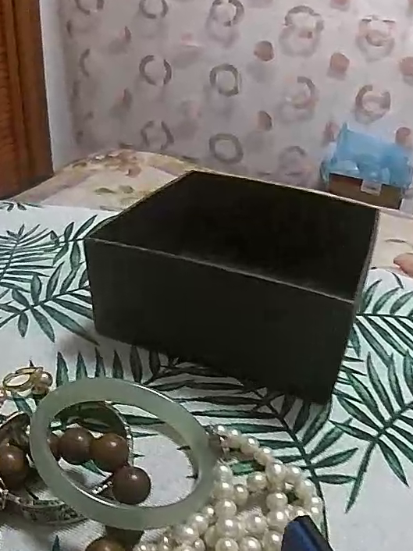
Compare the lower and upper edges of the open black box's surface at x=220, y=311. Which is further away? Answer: Lower.
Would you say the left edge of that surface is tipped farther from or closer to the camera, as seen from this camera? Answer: Farther.
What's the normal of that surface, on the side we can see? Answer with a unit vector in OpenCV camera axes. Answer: (-0.35, 0.45, -0.82)
